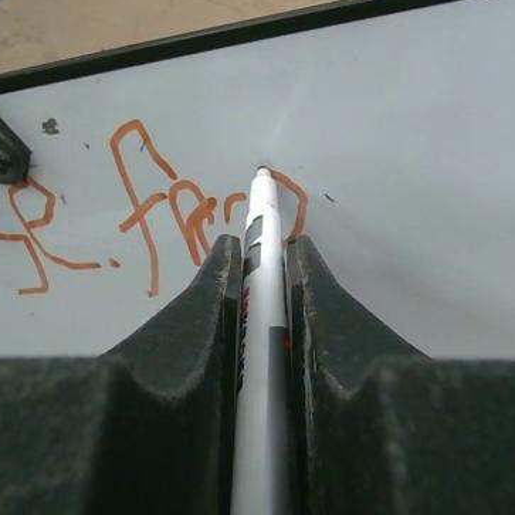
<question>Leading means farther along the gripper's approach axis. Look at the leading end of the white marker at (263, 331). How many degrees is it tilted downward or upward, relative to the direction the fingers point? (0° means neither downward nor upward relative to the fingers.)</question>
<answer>25° down.</answer>
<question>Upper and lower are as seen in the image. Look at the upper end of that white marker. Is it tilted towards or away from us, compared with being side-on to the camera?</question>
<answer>Away.</answer>
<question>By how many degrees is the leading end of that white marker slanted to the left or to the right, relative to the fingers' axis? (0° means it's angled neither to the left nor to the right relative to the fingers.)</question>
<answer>1° left.</answer>
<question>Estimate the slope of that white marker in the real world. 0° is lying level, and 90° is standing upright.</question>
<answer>28°.</answer>
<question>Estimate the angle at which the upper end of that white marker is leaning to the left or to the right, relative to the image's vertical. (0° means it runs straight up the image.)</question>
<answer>0°.</answer>
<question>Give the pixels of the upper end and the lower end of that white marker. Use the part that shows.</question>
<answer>(263, 168) and (263, 514)</answer>
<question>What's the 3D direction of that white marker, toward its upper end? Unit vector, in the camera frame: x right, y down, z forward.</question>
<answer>x=0.01, y=-0.47, z=0.88</answer>
